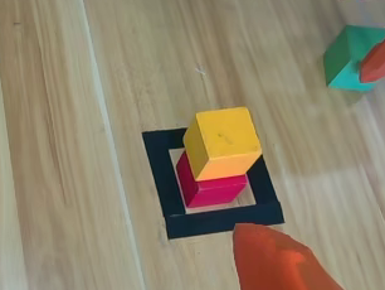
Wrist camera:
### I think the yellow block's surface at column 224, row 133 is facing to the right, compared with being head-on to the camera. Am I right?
yes

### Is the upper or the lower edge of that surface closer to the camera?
lower

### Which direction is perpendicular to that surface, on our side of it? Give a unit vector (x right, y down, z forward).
x=0.22, y=-0.49, z=-0.84

